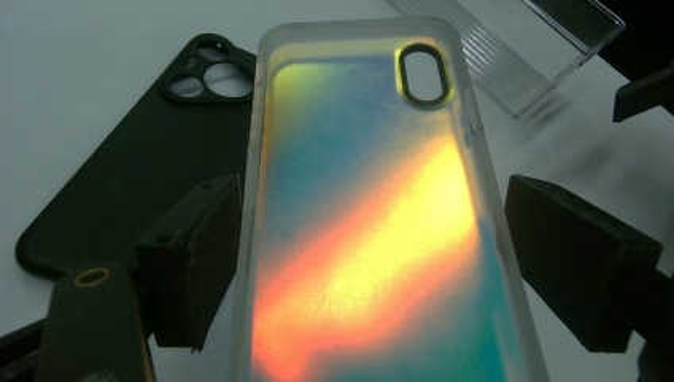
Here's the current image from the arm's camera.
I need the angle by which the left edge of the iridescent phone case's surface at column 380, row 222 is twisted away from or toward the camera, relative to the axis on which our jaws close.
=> 0°
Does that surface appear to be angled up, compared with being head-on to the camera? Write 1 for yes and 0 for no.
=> 1
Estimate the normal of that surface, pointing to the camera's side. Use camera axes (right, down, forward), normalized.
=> (0.00, -0.44, -0.90)
